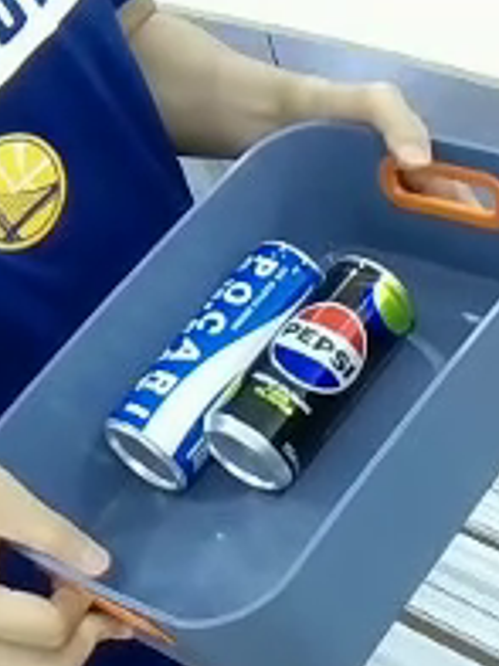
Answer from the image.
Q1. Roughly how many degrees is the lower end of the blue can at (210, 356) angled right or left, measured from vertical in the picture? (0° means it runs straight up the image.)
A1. 37° left.

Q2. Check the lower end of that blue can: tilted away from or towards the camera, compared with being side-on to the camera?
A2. Towards.

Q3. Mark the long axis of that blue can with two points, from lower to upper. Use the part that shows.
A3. (128, 468) and (294, 247)

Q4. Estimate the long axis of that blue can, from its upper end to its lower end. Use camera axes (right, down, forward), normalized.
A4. [-0.57, 0.76, -0.33]

